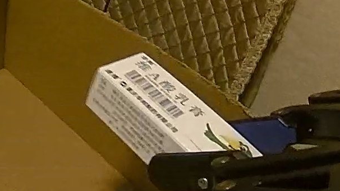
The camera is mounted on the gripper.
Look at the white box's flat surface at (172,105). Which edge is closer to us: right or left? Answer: Left.
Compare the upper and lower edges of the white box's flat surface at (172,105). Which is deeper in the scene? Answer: Upper.
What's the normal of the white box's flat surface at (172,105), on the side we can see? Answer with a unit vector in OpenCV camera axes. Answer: (0.36, -0.73, -0.58)
